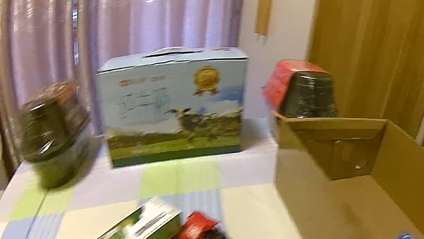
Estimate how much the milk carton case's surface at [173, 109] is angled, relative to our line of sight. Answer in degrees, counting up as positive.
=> -21
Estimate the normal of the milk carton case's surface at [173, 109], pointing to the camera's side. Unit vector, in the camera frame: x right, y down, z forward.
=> x=0.12, y=0.39, z=-0.91
